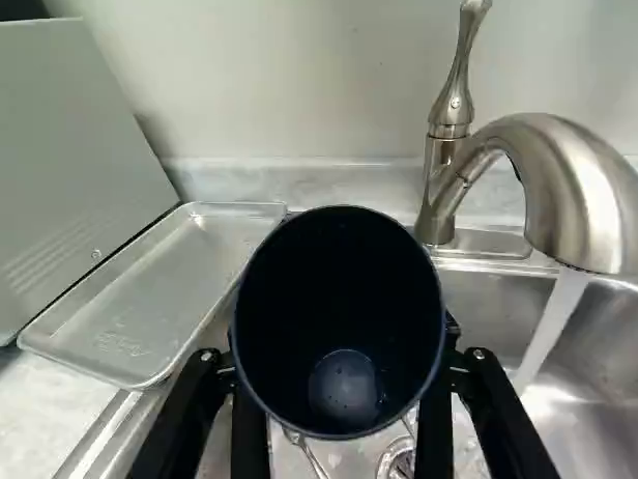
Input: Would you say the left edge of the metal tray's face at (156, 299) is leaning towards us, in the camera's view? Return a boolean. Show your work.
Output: Normal (right, down, forward): [-0.18, -0.79, -0.59]
Result: False
